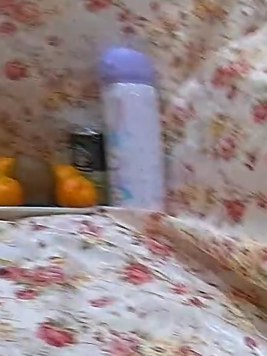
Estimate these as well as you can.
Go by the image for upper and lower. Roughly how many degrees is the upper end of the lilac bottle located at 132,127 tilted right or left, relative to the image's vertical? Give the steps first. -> Ends: upper 122,47; lower 136,208
Result: left by 5°
